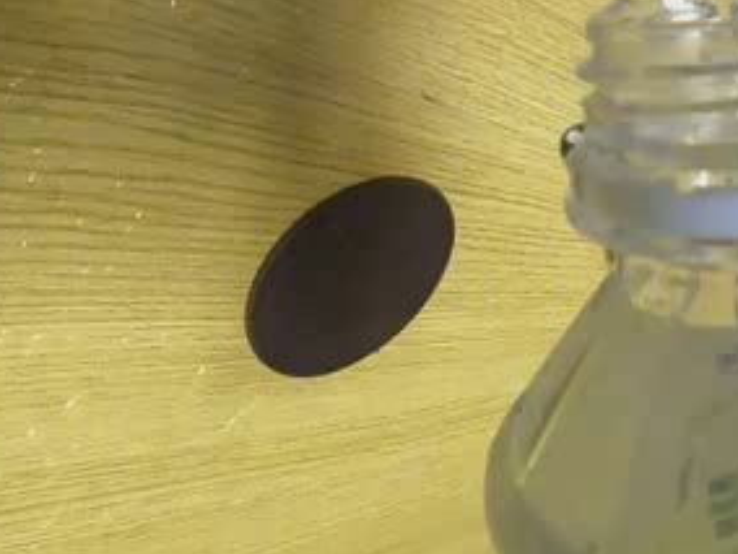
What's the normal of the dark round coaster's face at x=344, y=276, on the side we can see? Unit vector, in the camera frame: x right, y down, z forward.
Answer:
x=0.54, y=0.55, z=-0.63
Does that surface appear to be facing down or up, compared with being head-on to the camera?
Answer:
Down.
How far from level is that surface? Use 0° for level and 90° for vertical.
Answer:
1°.
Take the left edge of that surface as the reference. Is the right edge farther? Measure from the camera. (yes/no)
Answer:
Yes.
